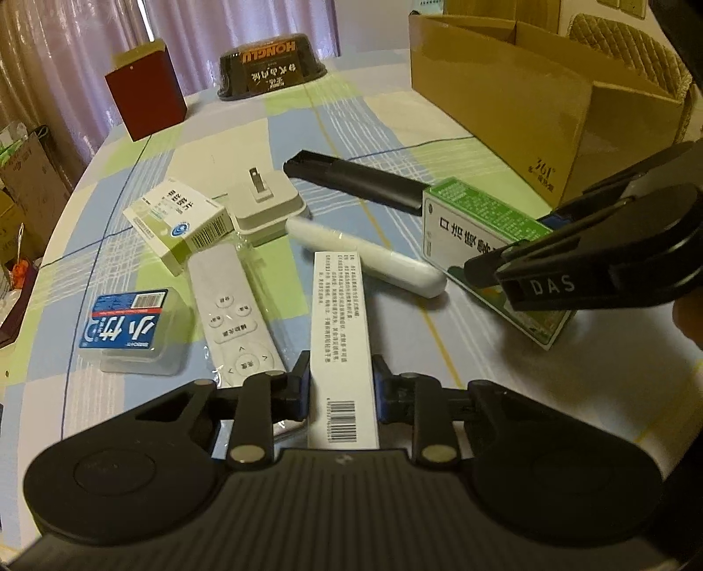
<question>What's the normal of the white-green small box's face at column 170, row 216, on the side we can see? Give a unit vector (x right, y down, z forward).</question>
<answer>(-0.07, -0.60, -0.80)</answer>
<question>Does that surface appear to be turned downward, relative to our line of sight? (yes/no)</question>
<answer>No</answer>
